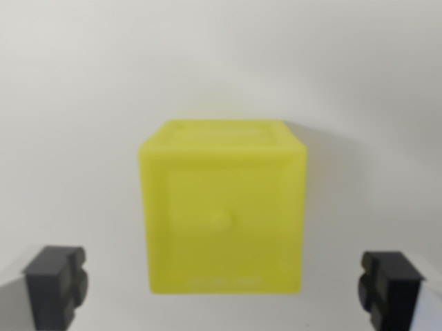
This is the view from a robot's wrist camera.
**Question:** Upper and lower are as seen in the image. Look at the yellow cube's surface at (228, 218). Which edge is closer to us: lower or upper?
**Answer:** Upper

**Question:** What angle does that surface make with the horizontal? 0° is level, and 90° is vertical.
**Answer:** 3°

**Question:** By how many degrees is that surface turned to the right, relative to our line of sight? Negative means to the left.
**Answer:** 3

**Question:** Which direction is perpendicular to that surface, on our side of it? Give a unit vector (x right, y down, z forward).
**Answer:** x=0.03, y=0.25, z=-0.97

